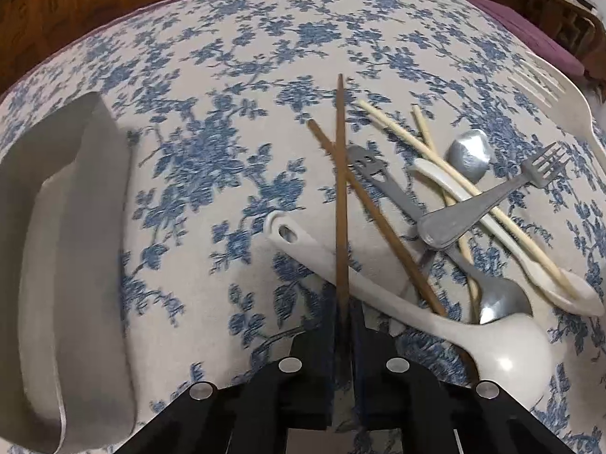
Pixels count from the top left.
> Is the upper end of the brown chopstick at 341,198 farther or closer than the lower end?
Farther.
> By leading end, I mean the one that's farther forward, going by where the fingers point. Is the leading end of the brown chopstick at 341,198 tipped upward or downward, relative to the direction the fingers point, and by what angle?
Up by 48 deg.
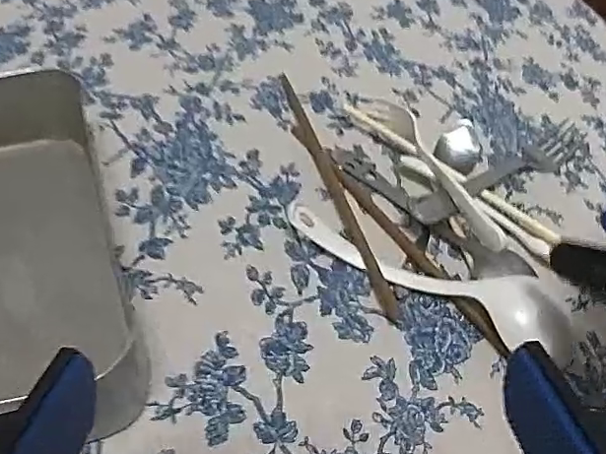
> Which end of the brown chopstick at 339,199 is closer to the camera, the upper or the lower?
Lower.
